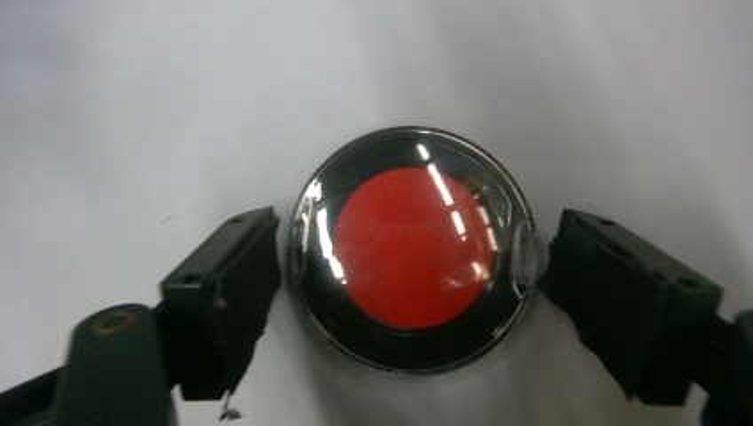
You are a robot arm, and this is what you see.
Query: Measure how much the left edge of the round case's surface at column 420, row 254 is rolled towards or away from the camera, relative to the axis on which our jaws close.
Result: away by 3 degrees
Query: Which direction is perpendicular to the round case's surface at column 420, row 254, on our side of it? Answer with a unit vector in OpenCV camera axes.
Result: [-0.04, -0.13, -0.99]
